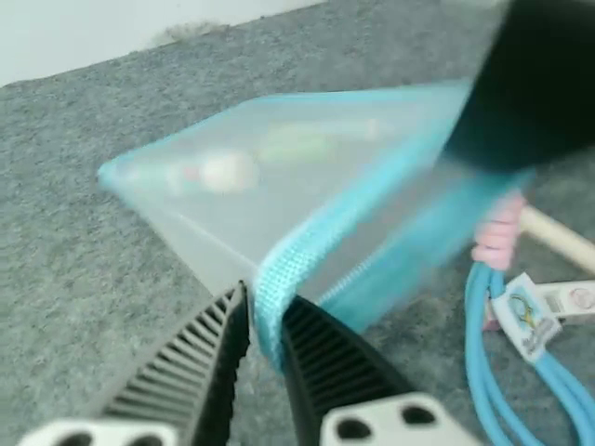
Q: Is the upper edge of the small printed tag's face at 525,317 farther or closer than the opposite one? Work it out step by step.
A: Normal (right, down, forward): x=-0.06, y=-0.47, z=-0.88
Result: Farther.
